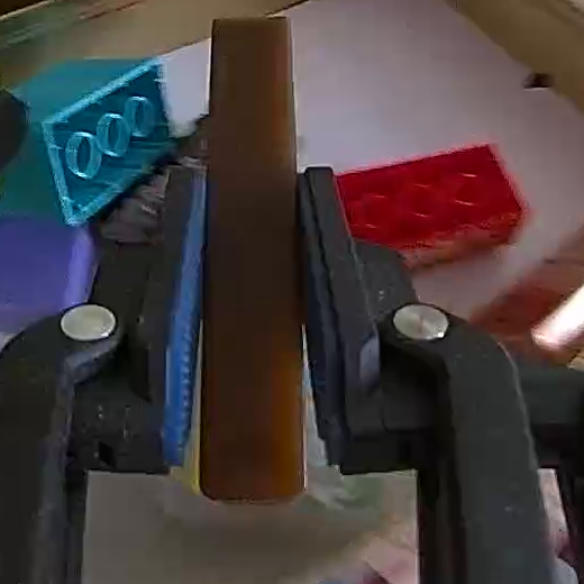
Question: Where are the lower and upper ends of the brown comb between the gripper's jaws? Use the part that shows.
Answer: (252, 501) and (253, 17)

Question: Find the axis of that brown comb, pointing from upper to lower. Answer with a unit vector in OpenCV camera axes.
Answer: [0.02, 0.97, -0.23]

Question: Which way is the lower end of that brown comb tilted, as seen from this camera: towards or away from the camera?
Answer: Towards

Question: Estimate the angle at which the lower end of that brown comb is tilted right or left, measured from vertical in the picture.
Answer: 0°

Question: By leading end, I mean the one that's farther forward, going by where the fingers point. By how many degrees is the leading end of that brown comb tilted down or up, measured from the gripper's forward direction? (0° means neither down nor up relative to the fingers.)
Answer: Up by 38°

